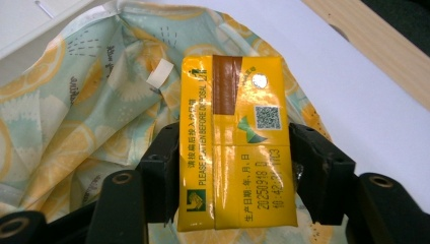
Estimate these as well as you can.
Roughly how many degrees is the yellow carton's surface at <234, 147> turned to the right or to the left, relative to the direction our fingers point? To the right by 2°
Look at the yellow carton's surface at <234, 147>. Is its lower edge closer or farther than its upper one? Closer
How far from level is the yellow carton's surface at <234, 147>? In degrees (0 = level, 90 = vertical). 7°
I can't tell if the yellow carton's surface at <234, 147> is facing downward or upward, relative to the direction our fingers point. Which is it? Upward
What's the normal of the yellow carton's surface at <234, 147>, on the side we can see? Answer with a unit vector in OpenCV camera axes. x=0.04, y=-0.25, z=-0.97
